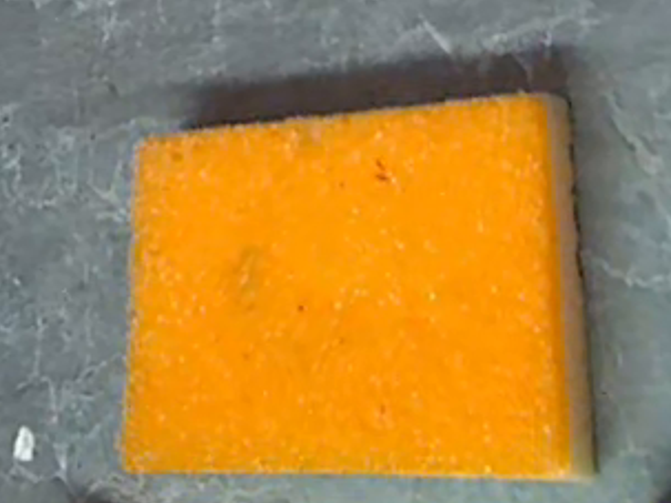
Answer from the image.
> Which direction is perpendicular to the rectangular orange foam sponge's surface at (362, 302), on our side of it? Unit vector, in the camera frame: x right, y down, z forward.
x=-0.54, y=-0.03, z=-0.84
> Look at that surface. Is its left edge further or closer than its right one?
Further.
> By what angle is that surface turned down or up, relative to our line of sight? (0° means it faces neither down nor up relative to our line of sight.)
1 degree up.
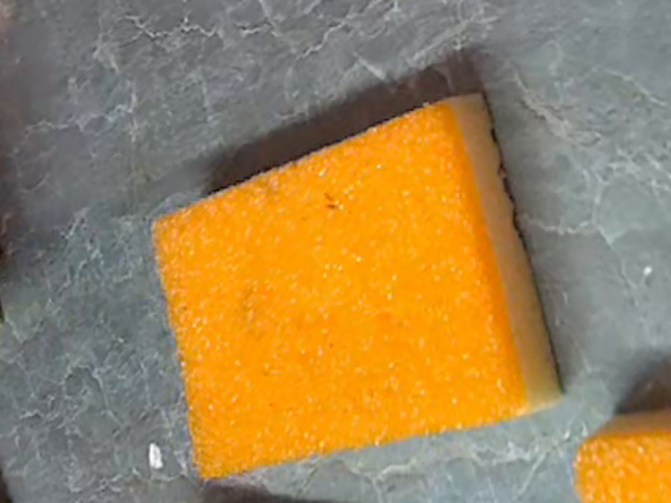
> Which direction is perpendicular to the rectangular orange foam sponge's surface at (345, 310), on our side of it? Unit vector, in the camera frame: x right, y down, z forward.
x=-0.70, y=0.18, z=-0.69
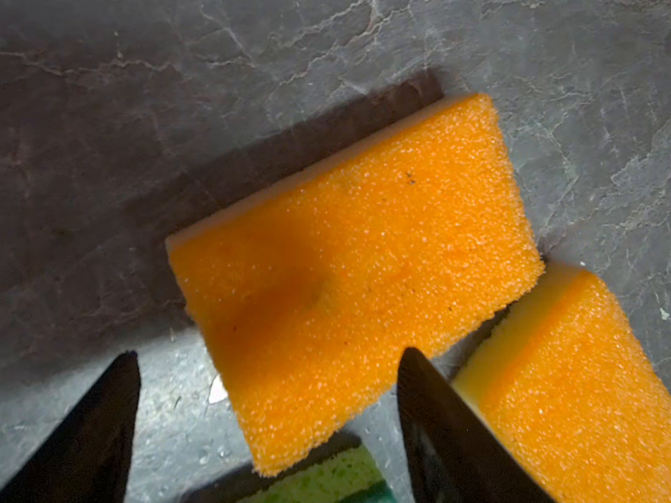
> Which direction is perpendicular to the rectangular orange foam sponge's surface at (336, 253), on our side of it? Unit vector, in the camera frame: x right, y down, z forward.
x=0.45, y=0.23, z=-0.86
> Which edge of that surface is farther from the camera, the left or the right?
Right.
